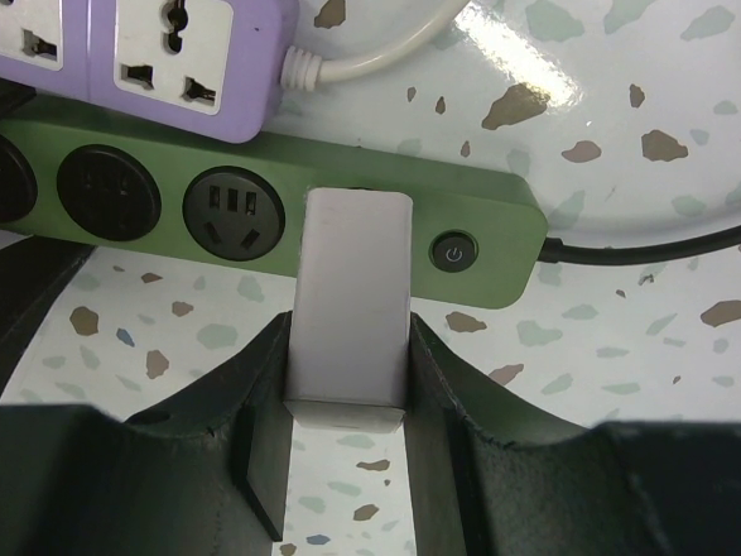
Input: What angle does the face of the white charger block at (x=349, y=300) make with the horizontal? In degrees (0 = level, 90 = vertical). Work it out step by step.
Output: Normal (right, down, forward): [0.04, -0.36, -0.93]
Up: [-0.02, 0.55, -0.84]
Result: 54°
